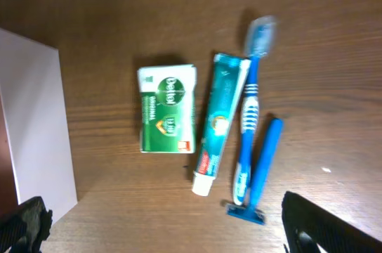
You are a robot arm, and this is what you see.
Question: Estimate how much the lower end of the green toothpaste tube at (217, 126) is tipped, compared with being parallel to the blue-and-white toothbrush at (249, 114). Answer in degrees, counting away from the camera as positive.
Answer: -7

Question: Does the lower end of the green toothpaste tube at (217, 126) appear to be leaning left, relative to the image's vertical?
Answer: Yes.

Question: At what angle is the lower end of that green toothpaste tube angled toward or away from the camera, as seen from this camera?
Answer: 0 degrees.

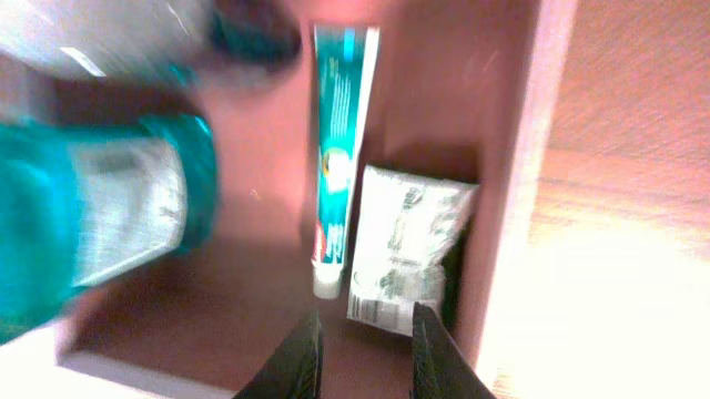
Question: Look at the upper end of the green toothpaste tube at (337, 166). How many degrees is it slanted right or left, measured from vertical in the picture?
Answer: 5 degrees right.

